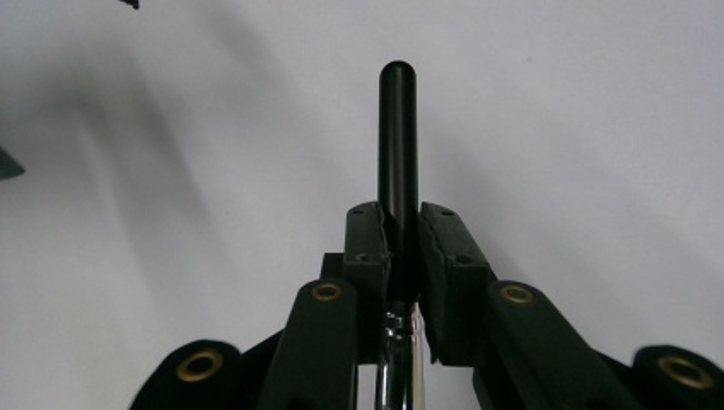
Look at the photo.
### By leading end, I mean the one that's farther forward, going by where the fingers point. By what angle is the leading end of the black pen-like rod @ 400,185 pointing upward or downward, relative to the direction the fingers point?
63 deg up

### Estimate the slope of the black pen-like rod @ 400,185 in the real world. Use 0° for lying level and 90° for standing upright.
13 deg

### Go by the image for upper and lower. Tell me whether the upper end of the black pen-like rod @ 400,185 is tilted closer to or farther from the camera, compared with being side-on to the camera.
farther

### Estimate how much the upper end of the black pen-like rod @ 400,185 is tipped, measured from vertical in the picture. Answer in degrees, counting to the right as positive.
-3

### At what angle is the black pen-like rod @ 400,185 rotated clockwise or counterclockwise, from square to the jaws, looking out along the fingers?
2 deg CCW

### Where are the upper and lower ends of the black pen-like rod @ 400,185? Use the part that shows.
394,62 and 405,304

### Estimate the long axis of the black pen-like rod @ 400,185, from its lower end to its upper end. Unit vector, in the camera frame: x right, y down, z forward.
[-0.03, -0.99, 0.16]

